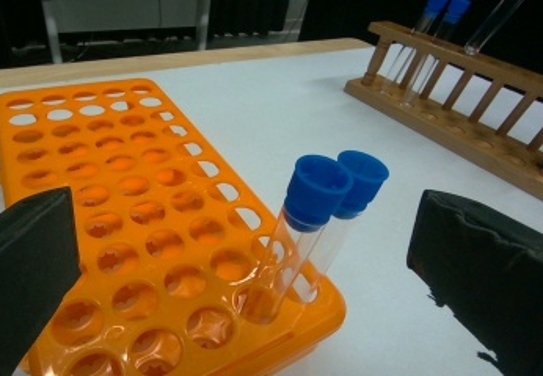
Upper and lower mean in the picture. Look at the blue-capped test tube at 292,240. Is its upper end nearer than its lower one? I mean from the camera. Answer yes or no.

Yes

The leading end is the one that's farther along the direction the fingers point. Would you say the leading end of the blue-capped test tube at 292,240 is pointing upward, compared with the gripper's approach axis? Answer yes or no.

No

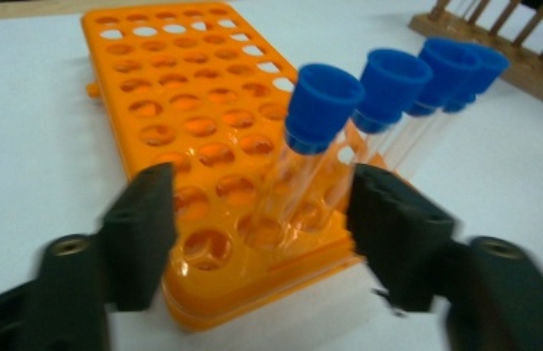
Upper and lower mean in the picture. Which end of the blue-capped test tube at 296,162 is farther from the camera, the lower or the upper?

Lower

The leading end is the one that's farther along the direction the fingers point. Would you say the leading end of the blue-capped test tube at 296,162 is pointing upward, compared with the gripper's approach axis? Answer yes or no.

No

